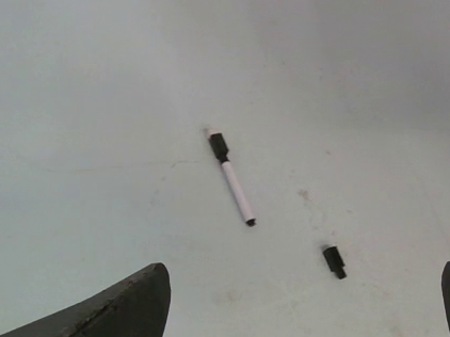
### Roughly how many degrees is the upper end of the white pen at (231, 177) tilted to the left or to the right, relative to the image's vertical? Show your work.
Ends: upper (210, 127); lower (252, 226)
Result: 23 degrees left

